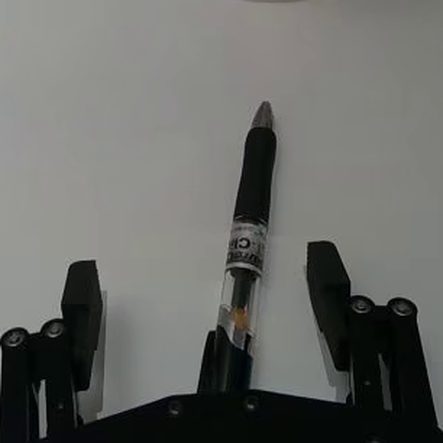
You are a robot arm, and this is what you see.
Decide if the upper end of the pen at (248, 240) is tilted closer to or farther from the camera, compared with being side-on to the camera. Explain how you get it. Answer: Ends: upper (266, 102); lower (227, 393)
Axis, lower to upper (right, down, forward): x=0.16, y=-0.89, z=0.43
Result: Farther from the camera
